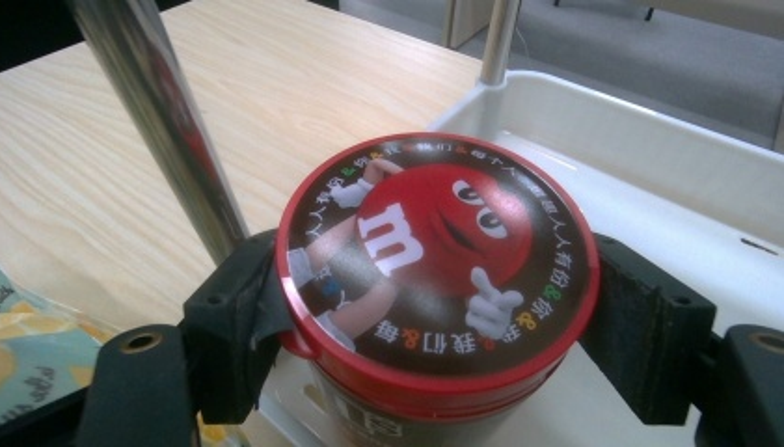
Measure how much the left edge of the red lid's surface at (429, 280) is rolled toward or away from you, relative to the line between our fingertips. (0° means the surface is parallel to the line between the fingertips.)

1 deg toward me

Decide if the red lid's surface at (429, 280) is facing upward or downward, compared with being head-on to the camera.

upward

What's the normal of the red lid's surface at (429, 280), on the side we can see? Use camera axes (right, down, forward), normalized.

x=0.04, y=-0.60, z=-0.80

